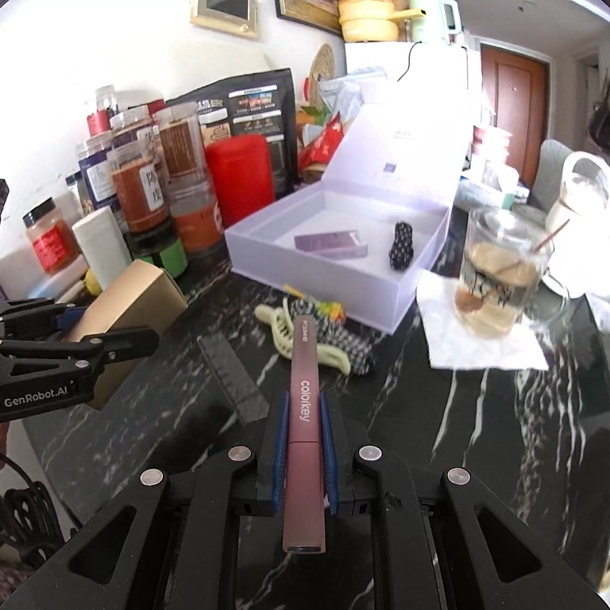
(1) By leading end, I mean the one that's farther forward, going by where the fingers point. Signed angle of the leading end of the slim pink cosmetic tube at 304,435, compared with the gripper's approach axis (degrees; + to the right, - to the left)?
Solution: 1
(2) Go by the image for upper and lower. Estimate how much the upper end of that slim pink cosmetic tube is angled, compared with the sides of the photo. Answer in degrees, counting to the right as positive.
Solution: 1
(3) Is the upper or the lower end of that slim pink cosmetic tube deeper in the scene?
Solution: Upper
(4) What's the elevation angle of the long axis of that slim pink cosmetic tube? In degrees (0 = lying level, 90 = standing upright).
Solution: 15°
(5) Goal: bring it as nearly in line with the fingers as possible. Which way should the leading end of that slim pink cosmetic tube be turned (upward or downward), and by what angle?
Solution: Turn it down by 14°
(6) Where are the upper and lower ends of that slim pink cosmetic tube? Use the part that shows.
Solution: 305,315 and 303,553
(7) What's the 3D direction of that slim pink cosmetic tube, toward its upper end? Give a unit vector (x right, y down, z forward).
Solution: (0.01, -0.44, 0.90)
